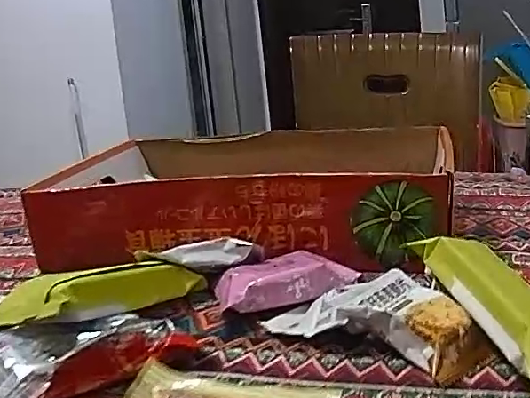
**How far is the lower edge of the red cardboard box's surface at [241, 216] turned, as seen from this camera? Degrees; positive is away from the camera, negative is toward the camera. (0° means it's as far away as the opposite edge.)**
18

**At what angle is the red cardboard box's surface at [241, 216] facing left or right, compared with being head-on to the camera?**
16 degrees left.

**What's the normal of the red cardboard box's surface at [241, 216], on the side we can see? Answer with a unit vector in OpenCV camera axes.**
[-0.23, 0.27, -0.93]

